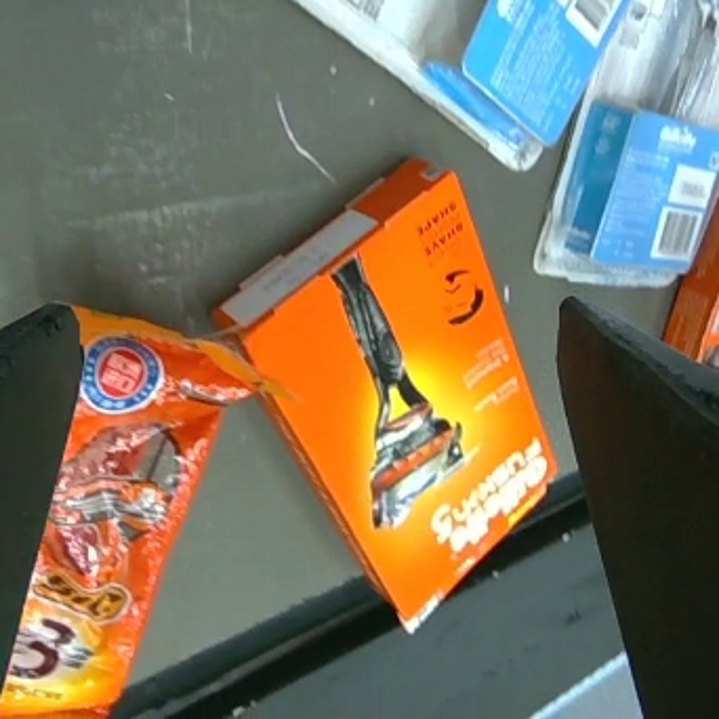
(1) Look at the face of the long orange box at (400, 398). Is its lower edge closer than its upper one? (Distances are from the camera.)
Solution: no
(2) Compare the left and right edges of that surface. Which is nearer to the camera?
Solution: left
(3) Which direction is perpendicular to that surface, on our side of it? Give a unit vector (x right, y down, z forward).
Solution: (0.60, 0.40, -0.70)
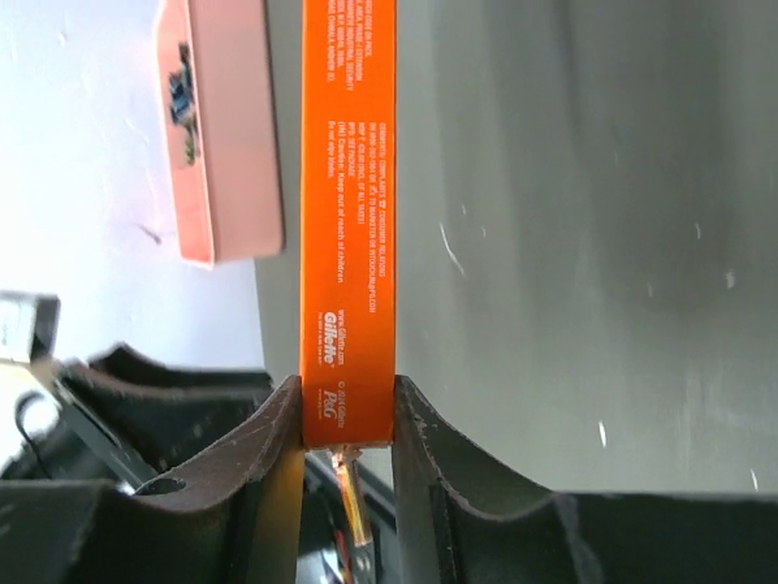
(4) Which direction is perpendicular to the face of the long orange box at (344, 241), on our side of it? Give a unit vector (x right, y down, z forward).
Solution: (0.09, -0.05, -0.99)
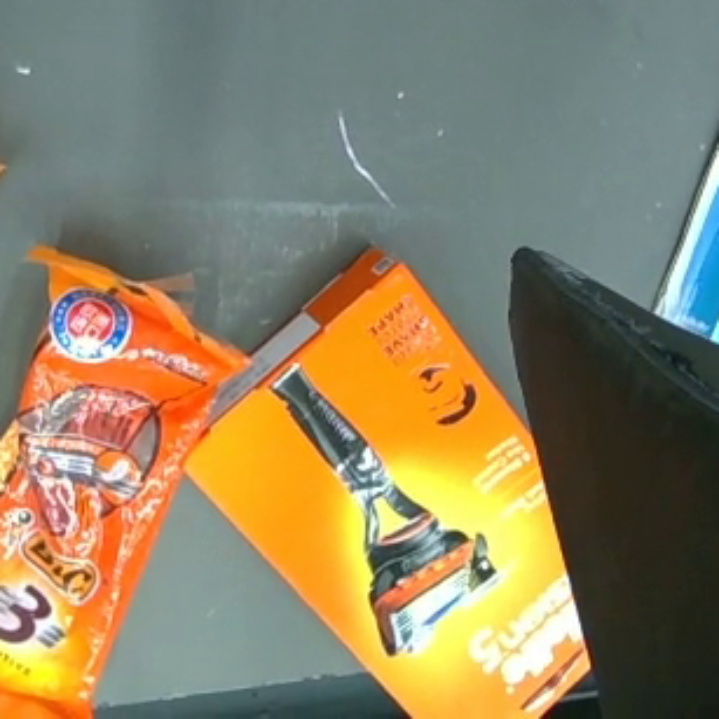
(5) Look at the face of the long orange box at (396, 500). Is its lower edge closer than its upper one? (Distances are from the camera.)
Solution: no
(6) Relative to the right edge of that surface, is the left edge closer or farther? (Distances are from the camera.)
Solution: closer
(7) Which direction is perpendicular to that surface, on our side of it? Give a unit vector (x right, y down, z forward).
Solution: (0.39, 0.34, -0.86)
